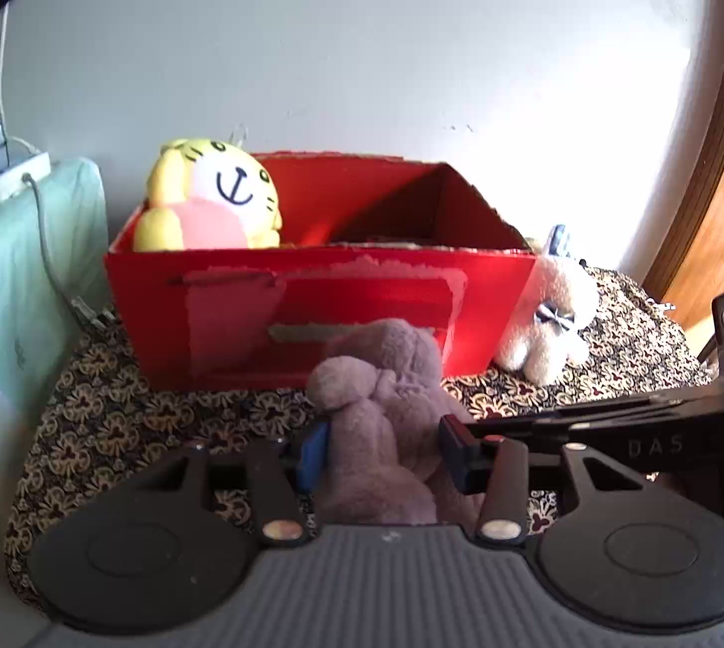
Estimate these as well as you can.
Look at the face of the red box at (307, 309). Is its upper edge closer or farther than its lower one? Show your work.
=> Normal (right, down, forward): x=0.16, y=0.67, z=-0.72
Result: closer
